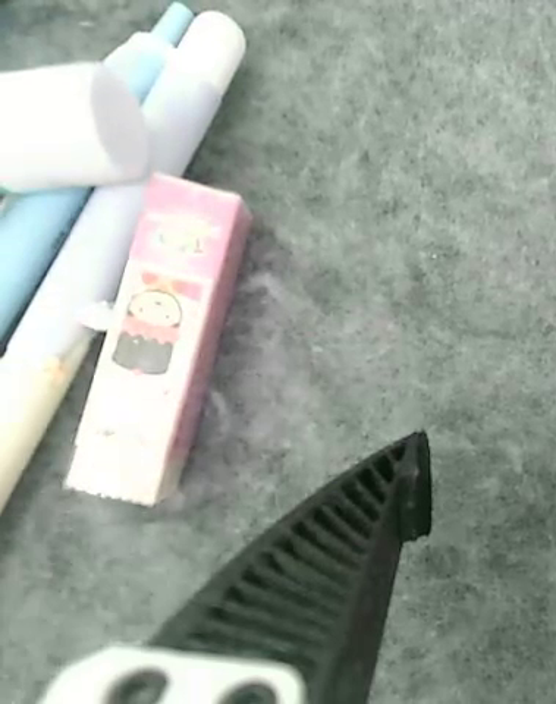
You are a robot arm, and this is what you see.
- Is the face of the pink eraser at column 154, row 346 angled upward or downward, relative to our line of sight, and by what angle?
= Up by 2 degrees
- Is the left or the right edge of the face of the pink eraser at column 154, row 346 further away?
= Left
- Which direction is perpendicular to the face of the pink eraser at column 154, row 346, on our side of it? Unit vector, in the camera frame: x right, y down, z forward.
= x=-0.13, y=-0.03, z=-0.99
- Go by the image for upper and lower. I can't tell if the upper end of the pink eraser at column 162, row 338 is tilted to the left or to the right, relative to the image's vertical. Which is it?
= Right
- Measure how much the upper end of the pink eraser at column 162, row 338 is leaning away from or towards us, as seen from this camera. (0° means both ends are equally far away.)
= Towards by 1 degree
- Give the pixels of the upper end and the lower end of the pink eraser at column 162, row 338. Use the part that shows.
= column 206, row 184 and column 116, row 500
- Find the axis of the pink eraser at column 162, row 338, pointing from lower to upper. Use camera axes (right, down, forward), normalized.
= x=0.25, y=-0.97, z=0.00
